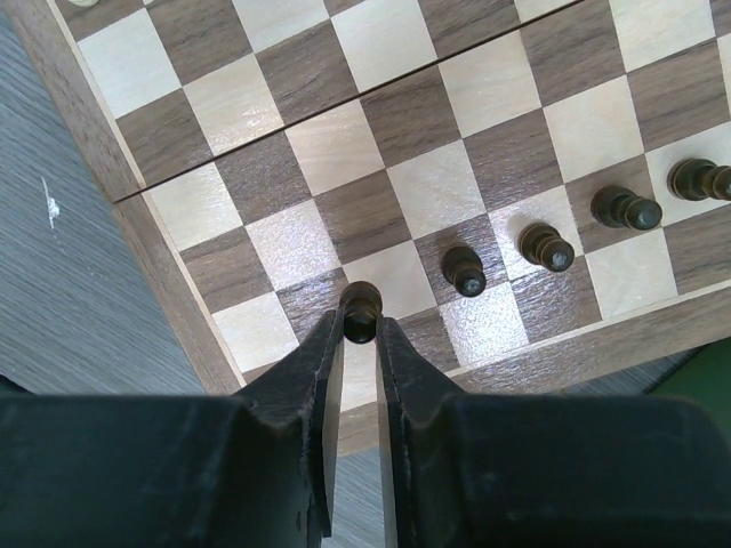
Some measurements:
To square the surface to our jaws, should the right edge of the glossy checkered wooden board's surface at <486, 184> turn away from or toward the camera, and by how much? turn it away from the camera by 3°
